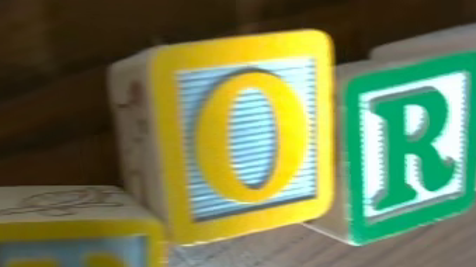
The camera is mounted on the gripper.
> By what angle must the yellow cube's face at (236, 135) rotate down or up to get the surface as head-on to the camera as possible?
Turn it up by 2°
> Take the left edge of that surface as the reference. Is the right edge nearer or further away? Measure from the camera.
Further away
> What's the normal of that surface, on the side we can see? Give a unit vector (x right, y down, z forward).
(0.42, 0.03, -0.91)
